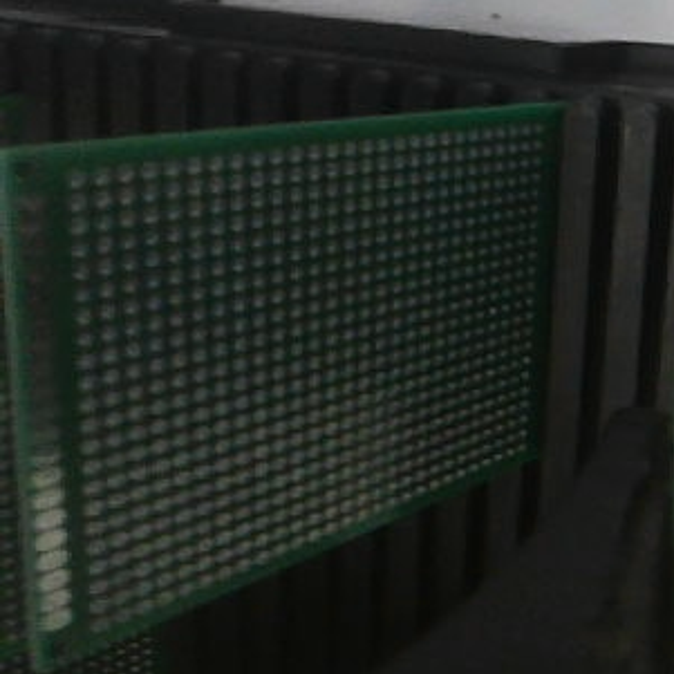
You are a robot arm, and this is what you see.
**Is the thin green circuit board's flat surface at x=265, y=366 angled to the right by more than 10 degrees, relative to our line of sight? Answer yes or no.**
yes

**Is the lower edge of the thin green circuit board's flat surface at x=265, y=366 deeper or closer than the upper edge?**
deeper

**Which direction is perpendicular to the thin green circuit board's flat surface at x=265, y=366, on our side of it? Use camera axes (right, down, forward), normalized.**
[0.57, 0.29, -0.77]

